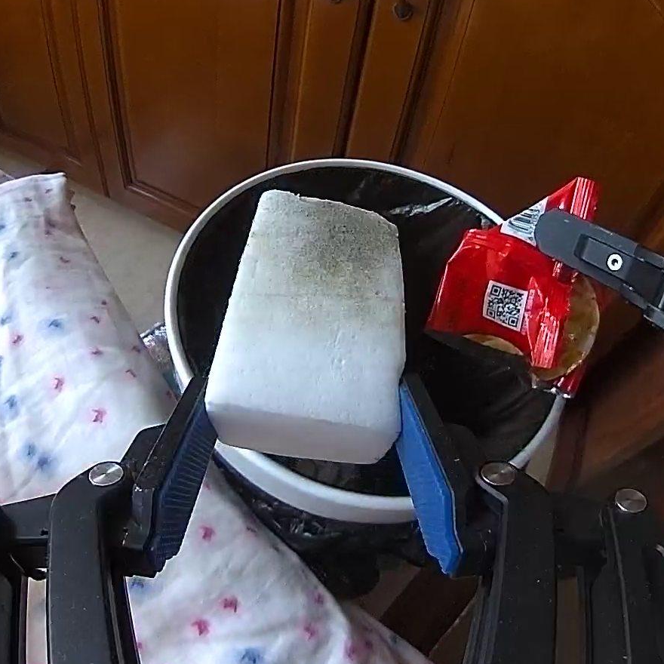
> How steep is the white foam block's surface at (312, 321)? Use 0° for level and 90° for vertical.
5 deg
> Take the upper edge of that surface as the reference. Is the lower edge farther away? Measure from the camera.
No
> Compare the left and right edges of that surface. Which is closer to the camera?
The left edge
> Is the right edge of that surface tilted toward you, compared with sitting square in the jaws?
No
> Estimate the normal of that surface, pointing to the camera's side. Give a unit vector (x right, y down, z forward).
(0.22, -0.56, -0.80)
